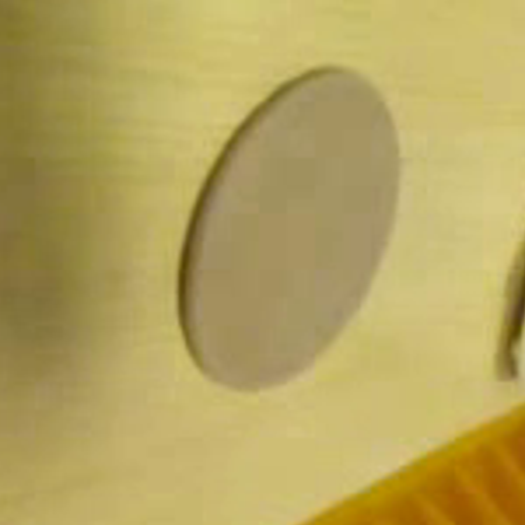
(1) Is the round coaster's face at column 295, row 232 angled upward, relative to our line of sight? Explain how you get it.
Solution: Normal (right, down, forward): (0.82, 0.34, -0.46)
Result: No.
